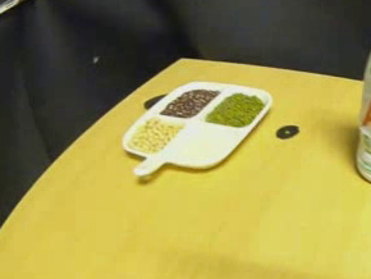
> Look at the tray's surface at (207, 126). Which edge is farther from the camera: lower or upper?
The upper edge
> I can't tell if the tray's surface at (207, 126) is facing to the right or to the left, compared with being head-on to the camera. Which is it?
To the left
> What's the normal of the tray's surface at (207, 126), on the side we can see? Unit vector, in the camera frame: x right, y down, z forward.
[-0.22, -0.77, -0.59]
